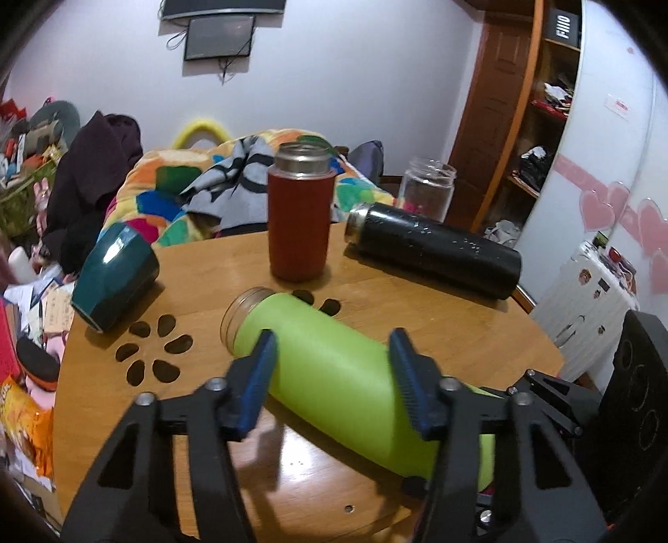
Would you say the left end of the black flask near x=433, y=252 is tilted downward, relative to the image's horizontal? No.
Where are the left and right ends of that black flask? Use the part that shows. x=346, y=223 and x=517, y=284
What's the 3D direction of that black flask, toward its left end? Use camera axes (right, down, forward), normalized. x=-0.92, y=-0.32, z=0.21
